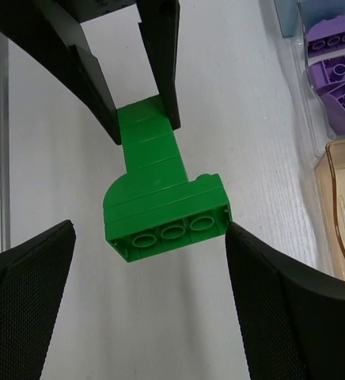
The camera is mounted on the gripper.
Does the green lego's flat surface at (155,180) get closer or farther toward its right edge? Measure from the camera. closer
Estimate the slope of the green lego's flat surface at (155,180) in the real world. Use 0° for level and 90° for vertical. 21°
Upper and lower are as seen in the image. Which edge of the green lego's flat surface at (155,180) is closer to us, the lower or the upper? lower
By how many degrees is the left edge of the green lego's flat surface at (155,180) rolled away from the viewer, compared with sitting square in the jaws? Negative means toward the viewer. 16
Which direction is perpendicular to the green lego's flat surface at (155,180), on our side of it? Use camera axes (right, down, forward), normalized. (-0.24, -0.55, -0.80)
